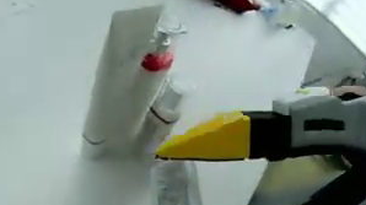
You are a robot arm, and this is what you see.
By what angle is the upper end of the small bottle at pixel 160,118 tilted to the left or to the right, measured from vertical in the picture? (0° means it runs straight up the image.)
Right by 27°
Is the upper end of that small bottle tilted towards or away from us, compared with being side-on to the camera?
Towards
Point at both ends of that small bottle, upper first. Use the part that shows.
178,82 and 142,154
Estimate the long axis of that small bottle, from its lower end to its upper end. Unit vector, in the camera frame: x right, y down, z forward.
x=0.41, y=-0.74, z=-0.54
